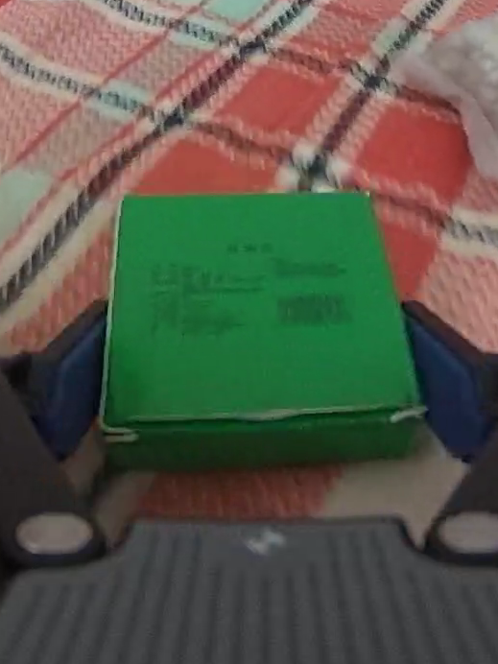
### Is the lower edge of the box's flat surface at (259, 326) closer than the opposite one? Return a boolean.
True

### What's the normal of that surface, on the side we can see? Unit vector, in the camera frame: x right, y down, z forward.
(-0.02, -0.55, -0.83)

